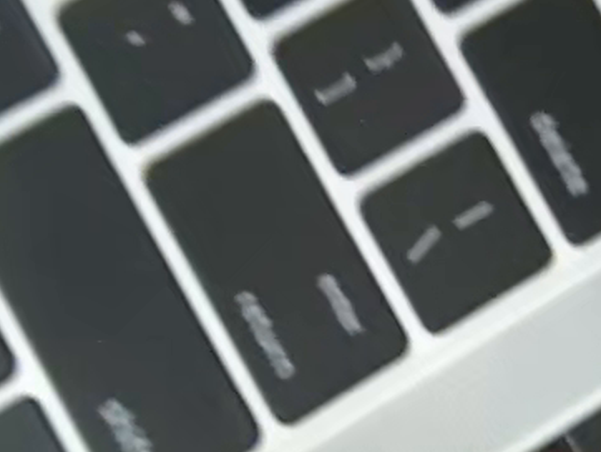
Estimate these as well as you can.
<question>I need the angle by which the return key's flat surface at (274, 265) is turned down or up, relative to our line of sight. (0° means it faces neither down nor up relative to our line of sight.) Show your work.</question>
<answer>Normal (right, down, forward): [-0.08, -0.27, -0.96]
Result: Up by 14 degrees.</answer>
